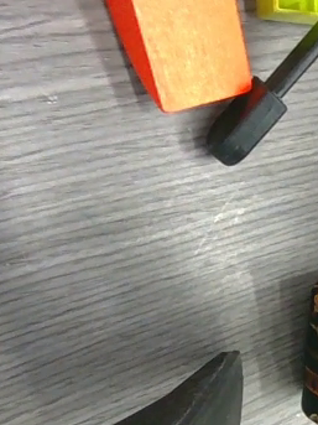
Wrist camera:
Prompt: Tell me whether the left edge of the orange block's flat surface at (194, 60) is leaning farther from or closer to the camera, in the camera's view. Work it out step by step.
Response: Normal (right, down, forward): (0.34, 0.19, -0.92)
Result: Closer

